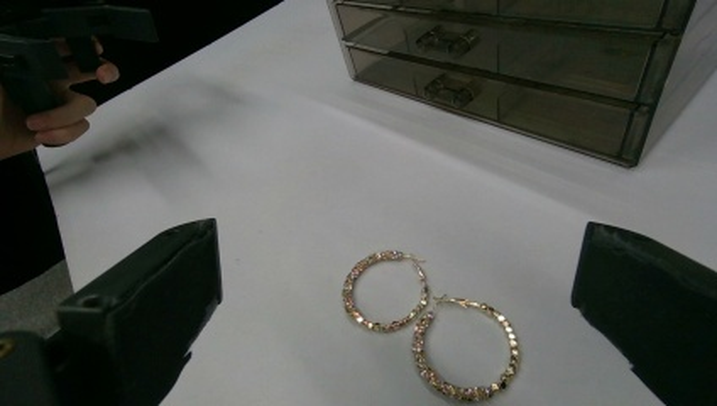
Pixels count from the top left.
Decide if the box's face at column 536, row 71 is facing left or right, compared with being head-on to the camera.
left
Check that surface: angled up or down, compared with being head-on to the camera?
down
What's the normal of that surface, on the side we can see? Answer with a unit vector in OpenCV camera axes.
x=-0.72, y=0.61, z=-0.32
